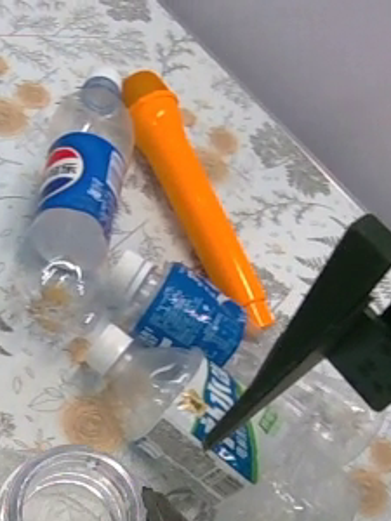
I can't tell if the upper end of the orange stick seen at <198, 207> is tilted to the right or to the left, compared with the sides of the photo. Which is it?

left

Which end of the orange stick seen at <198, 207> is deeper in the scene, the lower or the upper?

upper

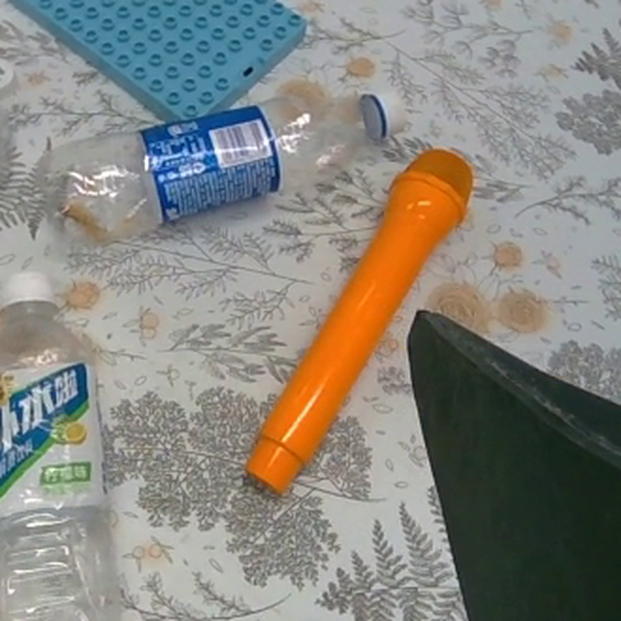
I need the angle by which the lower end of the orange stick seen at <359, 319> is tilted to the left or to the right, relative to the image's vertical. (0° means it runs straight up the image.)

left by 30°

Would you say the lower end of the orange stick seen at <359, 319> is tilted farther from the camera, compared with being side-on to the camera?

no

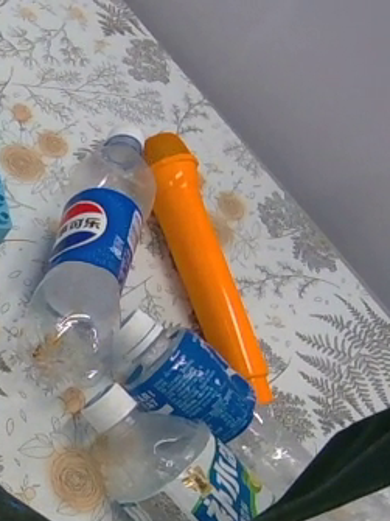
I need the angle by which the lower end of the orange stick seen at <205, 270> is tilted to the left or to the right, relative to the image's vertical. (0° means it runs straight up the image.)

right by 21°

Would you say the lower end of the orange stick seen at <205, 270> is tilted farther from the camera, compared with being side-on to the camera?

no

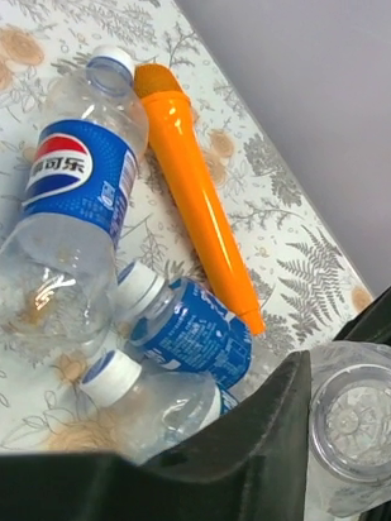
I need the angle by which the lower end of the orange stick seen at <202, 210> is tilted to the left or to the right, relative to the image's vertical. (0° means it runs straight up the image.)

right by 21°

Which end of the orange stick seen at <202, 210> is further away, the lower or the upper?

upper

